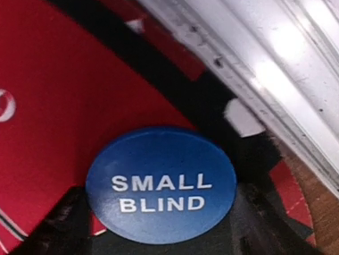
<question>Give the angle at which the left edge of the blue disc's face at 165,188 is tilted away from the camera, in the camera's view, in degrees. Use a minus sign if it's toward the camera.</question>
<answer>-2</answer>
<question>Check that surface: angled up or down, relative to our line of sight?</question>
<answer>down</answer>
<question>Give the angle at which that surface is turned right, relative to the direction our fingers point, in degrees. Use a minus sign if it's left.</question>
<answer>0</answer>
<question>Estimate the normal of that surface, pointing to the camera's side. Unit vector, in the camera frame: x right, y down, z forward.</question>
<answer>(0.04, 0.42, -0.91)</answer>
